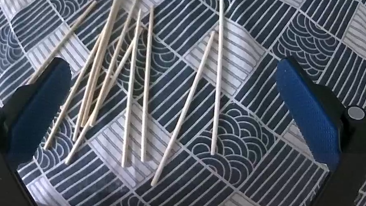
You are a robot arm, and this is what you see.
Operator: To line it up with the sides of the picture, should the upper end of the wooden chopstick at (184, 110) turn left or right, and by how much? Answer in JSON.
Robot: {"turn": "left", "degrees": 22}
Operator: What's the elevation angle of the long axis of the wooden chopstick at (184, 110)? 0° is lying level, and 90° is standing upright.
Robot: 1°
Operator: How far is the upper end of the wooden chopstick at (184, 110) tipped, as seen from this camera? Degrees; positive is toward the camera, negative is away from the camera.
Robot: -6
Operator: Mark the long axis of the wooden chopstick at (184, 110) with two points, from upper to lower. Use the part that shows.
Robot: (214, 31) and (152, 186)
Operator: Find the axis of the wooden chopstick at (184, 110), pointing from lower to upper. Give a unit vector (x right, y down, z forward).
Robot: (0.35, -0.93, 0.12)
